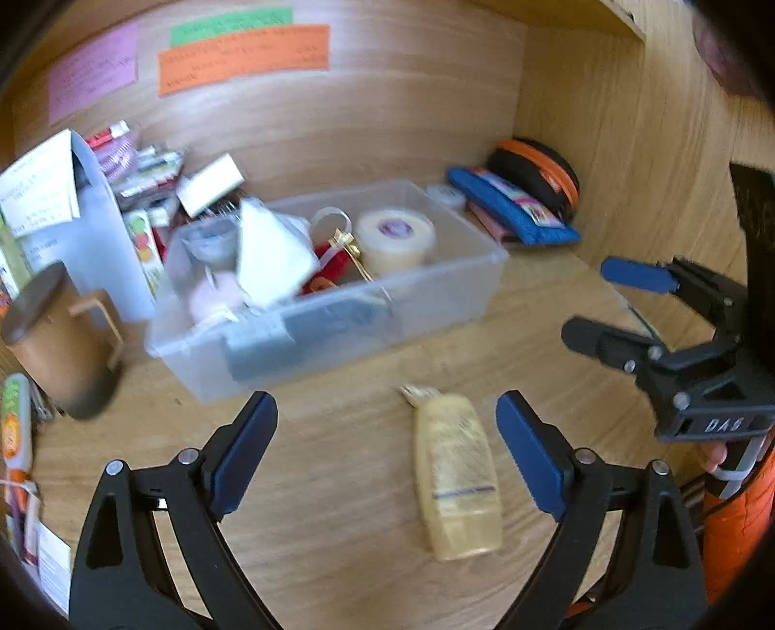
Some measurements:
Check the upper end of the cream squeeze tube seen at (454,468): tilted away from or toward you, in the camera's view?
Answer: Away.
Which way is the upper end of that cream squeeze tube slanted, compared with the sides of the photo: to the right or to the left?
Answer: Left.
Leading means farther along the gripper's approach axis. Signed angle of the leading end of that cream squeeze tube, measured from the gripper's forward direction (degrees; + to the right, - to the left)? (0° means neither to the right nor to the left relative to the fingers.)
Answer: -5
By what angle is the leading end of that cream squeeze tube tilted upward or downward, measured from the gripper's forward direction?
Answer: Up by 27°.
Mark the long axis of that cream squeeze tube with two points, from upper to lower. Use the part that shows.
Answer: (435,378) and (470,557)
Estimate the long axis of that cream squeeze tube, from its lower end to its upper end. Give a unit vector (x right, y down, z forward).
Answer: (-0.08, -0.67, 0.74)
